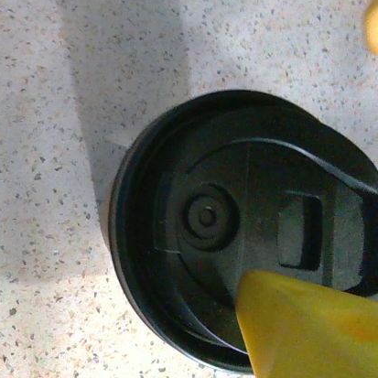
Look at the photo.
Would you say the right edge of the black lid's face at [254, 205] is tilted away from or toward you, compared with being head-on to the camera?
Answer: away
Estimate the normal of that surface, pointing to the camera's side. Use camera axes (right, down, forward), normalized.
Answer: x=0.43, y=-0.02, z=-0.90
